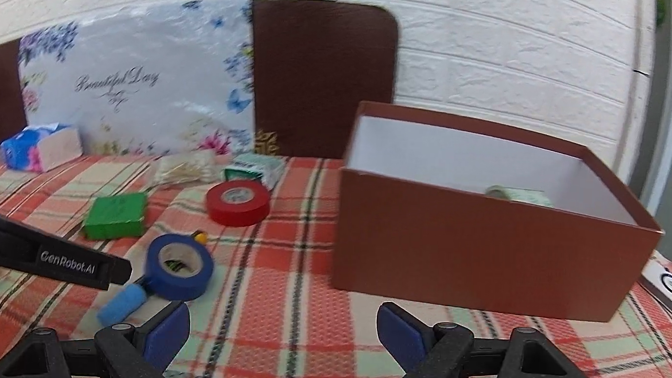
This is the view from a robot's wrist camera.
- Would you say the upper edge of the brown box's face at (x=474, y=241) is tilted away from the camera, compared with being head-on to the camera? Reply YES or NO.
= NO
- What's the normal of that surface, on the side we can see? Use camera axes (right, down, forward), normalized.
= (-0.16, 0.51, -0.85)
